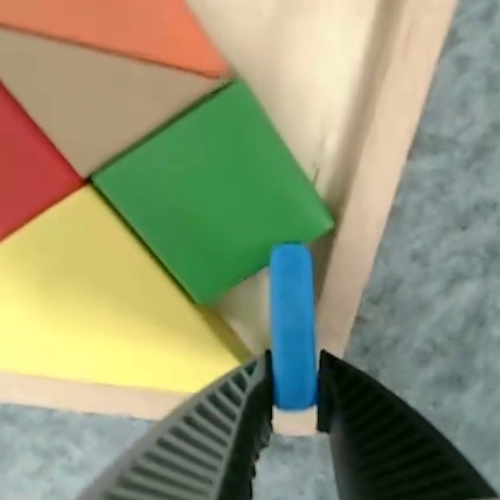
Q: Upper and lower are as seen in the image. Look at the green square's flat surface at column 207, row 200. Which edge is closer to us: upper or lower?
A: upper
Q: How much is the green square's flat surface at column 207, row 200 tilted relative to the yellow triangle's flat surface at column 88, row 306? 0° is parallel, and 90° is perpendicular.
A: 1°
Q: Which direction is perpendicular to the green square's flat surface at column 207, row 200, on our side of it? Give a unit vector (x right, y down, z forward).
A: x=0.00, y=0.52, z=-0.86
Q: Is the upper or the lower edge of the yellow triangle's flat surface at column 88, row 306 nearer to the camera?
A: upper
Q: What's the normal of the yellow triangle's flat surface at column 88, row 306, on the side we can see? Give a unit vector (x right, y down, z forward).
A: x=0.00, y=0.50, z=-0.87
